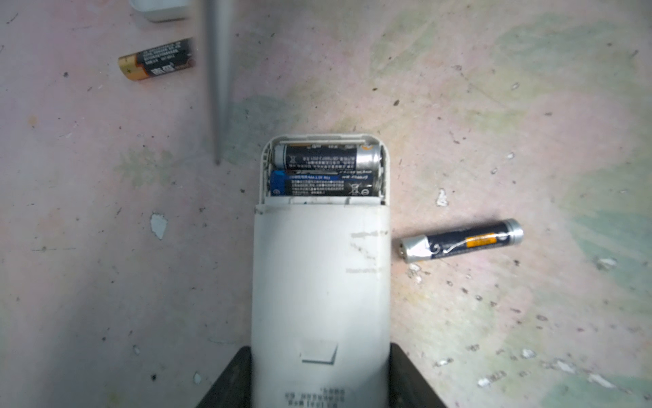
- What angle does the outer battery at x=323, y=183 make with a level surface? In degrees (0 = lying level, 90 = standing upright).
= 4 degrees
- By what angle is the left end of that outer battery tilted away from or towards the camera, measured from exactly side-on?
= 3 degrees away
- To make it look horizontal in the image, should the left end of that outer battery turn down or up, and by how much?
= turn it 1 degree down
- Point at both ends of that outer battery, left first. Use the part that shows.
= x=269, y=183 and x=378, y=184
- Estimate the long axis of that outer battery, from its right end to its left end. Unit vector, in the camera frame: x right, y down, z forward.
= (-1.00, -0.02, 0.05)
